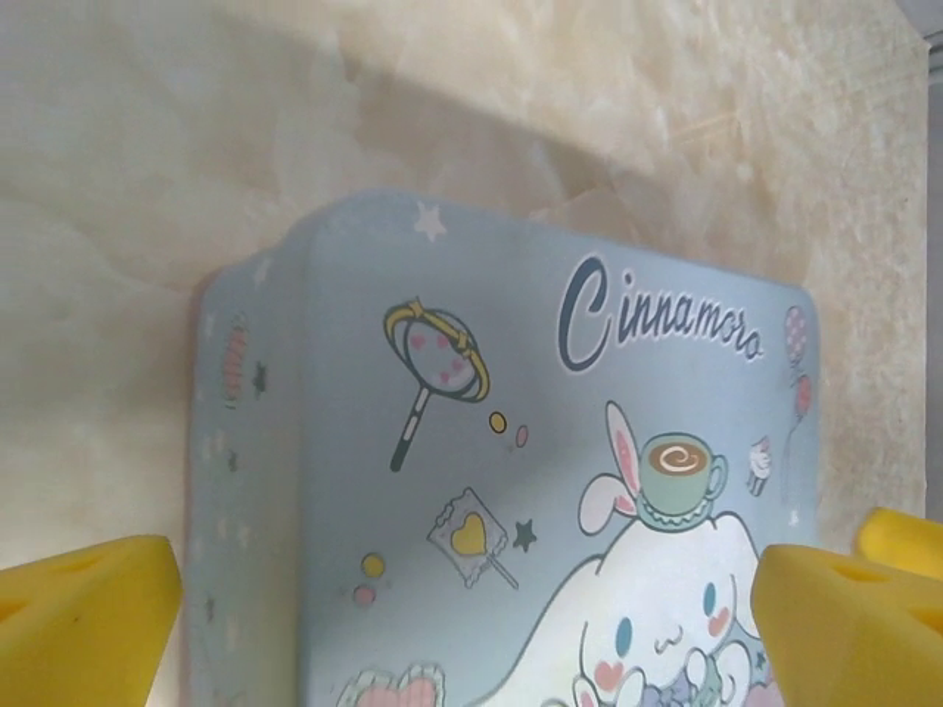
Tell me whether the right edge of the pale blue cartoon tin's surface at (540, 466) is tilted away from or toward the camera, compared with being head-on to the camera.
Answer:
away from the camera
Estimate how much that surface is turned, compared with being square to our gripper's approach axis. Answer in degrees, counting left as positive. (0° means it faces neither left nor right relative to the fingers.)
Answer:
-41
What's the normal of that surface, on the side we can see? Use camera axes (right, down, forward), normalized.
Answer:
(0.63, 0.00, -0.78)
